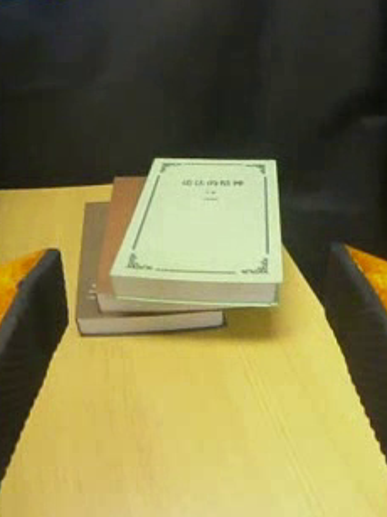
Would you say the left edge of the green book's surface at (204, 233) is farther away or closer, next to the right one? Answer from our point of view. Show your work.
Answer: Normal (right, down, forward): [-0.16, -0.66, -0.73]
Result: Farther away.
